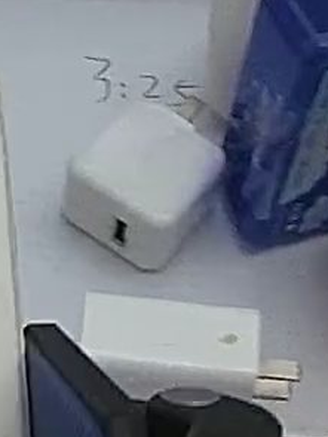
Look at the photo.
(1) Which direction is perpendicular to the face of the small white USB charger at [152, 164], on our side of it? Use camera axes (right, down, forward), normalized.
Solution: [0.09, -0.57, -0.81]
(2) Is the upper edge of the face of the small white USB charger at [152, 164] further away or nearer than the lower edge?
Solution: further away
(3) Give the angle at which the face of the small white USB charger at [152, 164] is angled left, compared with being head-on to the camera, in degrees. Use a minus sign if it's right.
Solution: -5
